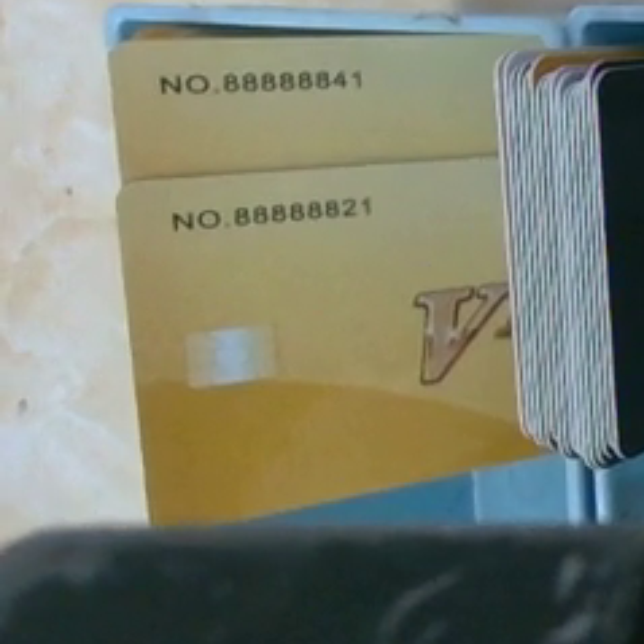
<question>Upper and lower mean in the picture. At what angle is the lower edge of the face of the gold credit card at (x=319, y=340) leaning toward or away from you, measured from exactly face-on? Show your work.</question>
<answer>Normal (right, down, forward): (0.03, 0.22, -0.97)
Result: Away from me by 14°.</answer>
